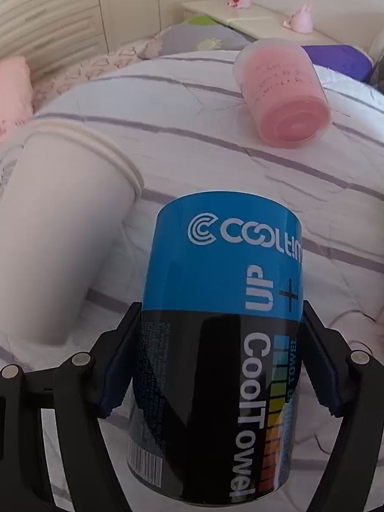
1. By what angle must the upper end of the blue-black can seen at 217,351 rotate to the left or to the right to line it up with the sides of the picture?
Turn it left by 4°.
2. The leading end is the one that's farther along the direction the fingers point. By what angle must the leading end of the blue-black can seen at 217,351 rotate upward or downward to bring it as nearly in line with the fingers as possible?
Turn it down by 54°.
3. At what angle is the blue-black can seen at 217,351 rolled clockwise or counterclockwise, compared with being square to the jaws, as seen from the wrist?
CW by 4°.
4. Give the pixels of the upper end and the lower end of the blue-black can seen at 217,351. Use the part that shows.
227,191 and 206,505
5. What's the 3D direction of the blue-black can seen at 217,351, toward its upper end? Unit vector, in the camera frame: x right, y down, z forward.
[0.09, -0.95, 0.29]
